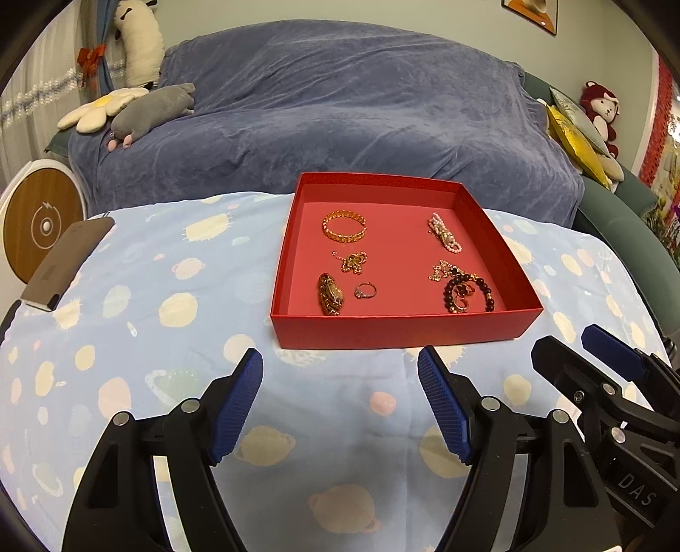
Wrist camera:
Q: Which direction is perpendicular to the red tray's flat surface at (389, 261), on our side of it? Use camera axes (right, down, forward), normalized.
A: x=0.03, y=-0.68, z=-0.73
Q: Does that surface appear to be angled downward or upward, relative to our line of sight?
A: upward
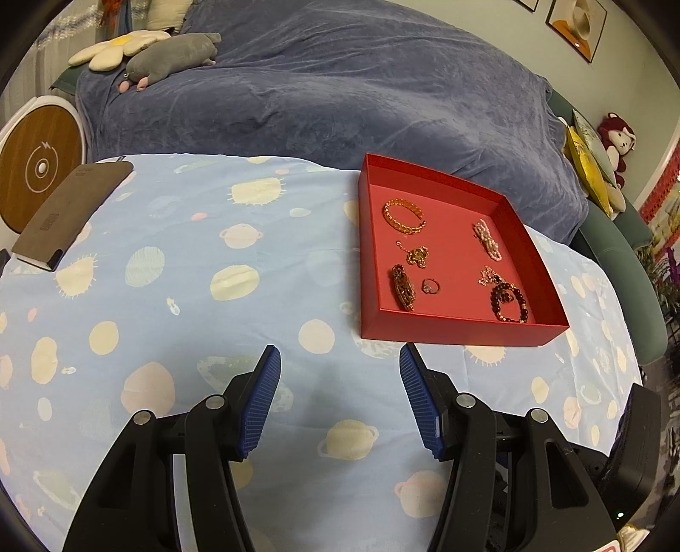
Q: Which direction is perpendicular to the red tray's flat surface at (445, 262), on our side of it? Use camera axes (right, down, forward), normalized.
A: x=0.17, y=-0.59, z=-0.79
